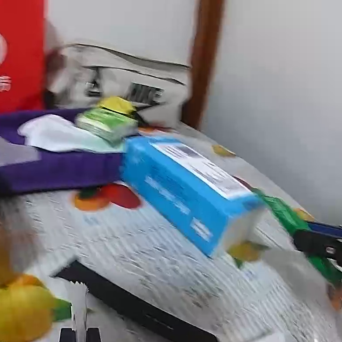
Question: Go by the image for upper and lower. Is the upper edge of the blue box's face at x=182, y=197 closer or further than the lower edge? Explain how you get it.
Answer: Normal (right, down, forward): [-0.69, 0.16, -0.71]
Result: closer

